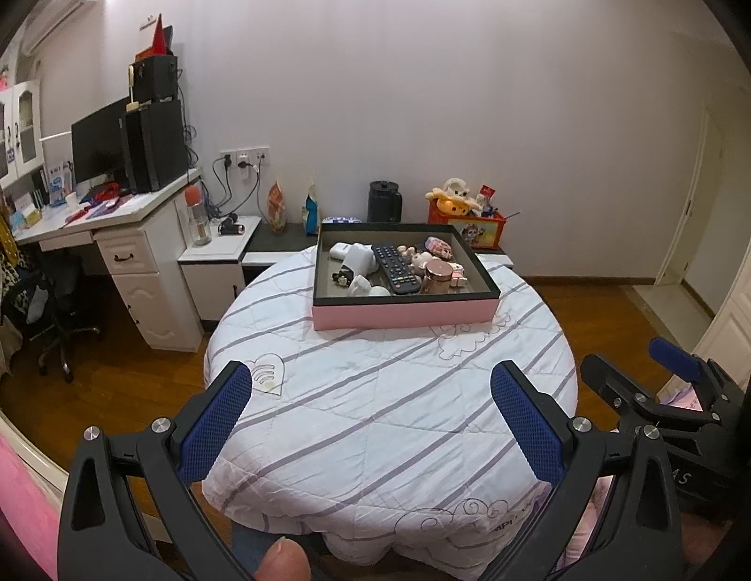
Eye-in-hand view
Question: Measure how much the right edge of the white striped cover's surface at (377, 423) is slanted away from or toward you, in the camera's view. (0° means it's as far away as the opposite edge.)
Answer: 5 degrees away

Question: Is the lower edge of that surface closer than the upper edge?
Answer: yes

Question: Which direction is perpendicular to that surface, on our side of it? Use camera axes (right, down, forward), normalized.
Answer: (0.06, -0.78, -0.62)

